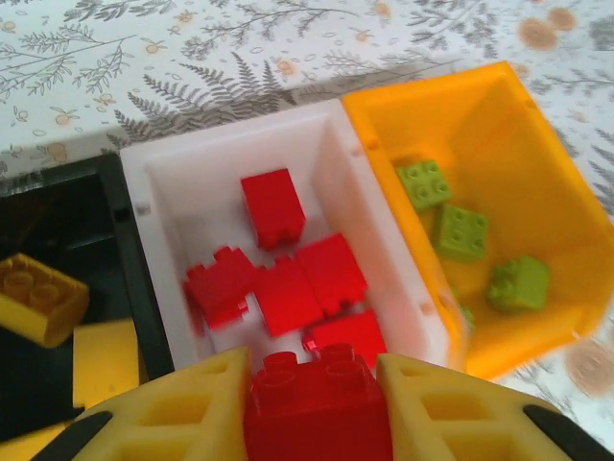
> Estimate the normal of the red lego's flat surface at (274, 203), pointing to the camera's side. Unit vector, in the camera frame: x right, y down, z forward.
[0.12, -0.31, -0.94]
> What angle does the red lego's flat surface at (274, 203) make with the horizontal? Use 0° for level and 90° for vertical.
1 degree.
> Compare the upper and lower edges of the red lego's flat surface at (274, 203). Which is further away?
Upper.
